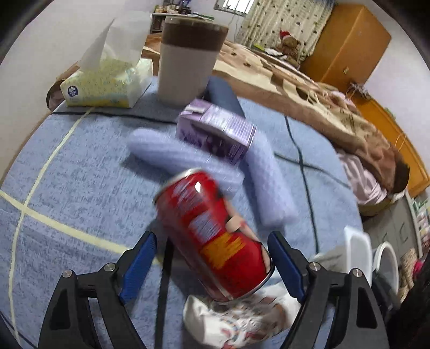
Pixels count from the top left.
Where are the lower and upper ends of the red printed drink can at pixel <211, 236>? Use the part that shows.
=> <250, 294> and <175, 176>
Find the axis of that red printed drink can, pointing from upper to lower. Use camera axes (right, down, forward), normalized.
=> (0.53, 0.79, -0.30)
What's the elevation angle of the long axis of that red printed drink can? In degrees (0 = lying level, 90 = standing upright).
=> 4 deg
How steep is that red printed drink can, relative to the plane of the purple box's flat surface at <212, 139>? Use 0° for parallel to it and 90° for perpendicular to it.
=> 34 deg
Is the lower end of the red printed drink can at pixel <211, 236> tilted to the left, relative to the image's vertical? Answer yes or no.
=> no
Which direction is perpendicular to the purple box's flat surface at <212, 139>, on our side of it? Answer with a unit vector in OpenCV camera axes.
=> (-0.28, 0.62, -0.73)
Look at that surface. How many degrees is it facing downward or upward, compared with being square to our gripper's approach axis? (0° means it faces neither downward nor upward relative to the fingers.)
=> 30 deg down
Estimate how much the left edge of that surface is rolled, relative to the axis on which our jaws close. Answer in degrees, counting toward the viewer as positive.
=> -17
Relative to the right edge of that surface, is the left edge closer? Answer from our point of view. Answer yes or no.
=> no
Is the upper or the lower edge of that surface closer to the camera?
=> upper
